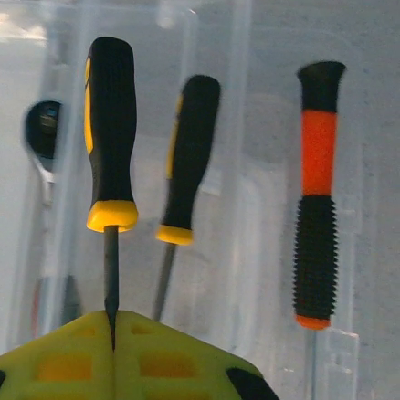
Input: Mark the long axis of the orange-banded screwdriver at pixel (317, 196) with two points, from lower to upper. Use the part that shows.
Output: (316, 330) and (318, 61)
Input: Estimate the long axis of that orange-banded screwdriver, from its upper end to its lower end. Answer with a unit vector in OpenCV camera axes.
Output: (-0.05, 0.99, -0.14)
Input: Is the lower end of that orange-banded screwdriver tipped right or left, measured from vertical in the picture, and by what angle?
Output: 0 deg
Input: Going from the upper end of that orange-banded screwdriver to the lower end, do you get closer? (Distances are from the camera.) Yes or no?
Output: yes
